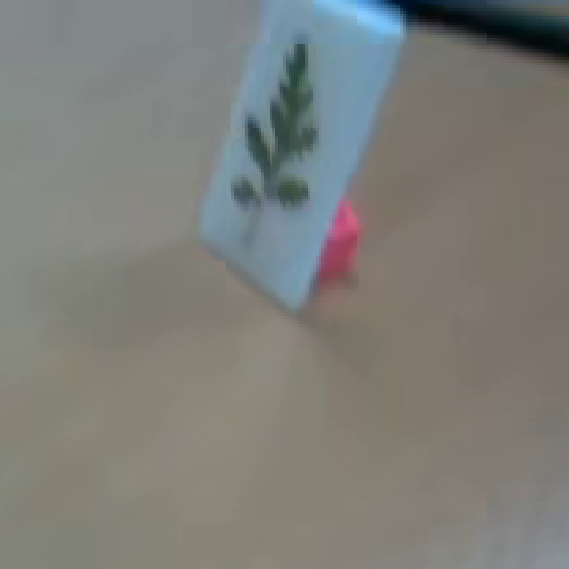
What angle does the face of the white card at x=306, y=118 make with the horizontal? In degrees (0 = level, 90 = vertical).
79°
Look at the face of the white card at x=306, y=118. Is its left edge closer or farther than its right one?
farther
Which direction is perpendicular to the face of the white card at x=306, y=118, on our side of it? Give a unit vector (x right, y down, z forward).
(-0.64, 0.07, -0.76)
